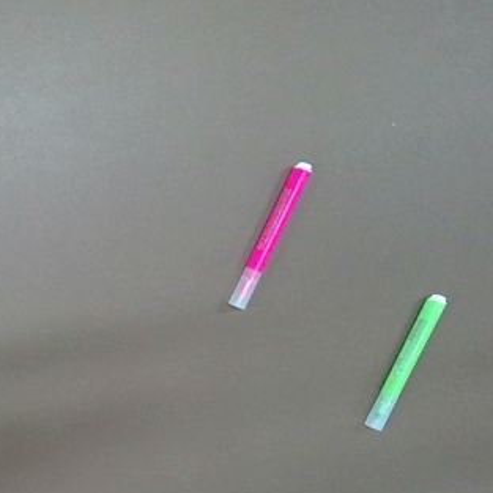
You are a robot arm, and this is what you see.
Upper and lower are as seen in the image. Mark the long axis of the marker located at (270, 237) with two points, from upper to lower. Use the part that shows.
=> (306, 162) and (236, 307)
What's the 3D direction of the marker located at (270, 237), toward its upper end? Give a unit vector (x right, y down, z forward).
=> [0.39, -0.92, 0.11]
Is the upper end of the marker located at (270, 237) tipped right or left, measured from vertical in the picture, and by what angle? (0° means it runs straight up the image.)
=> right by 26 degrees
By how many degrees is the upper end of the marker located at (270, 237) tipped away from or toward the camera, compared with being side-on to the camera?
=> away from the camera by 8 degrees
